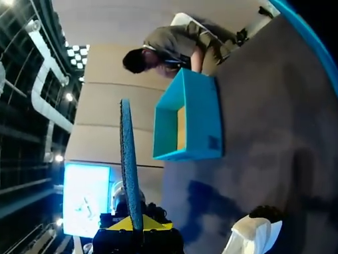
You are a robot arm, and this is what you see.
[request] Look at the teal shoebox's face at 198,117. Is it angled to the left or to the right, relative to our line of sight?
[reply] Right
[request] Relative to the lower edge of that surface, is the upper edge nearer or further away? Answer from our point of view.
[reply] Further away
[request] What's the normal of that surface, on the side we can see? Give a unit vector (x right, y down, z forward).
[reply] (0.37, -0.28, -0.88)
